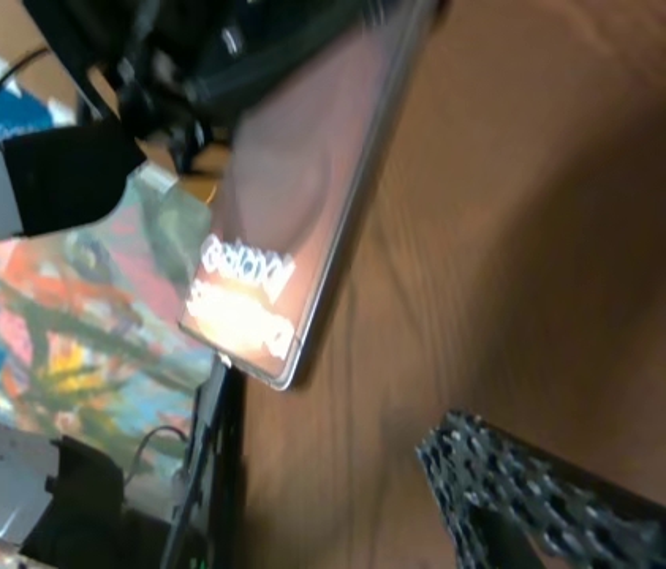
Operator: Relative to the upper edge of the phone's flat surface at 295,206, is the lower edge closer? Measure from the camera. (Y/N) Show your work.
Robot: Normal (right, down, forward): [-0.70, -0.21, -0.68]
Result: Y
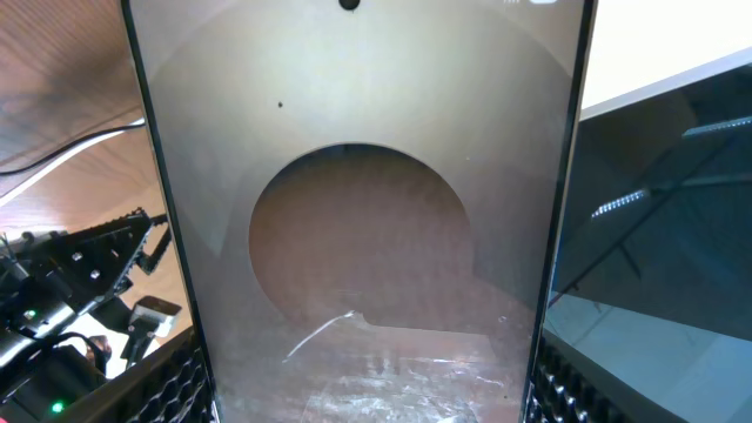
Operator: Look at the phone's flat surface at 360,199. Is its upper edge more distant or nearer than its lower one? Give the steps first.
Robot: Normal (right, down, forward): [-0.06, 0.31, -0.95]
Result: nearer
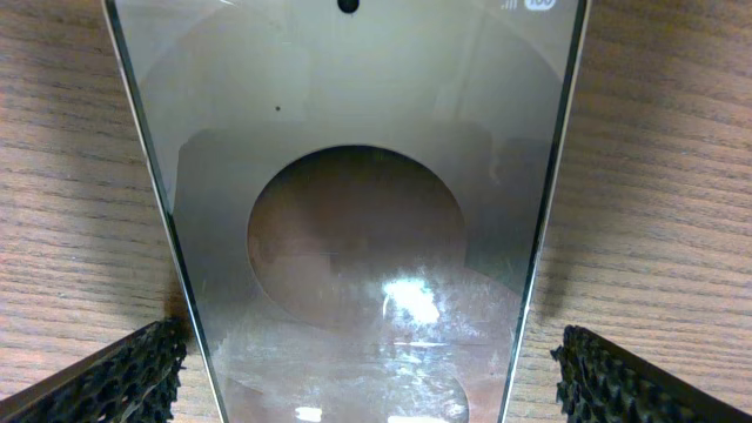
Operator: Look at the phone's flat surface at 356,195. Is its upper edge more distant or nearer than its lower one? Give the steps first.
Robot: Normal (right, down, forward): [0.03, 0.41, -0.91]
Result: nearer
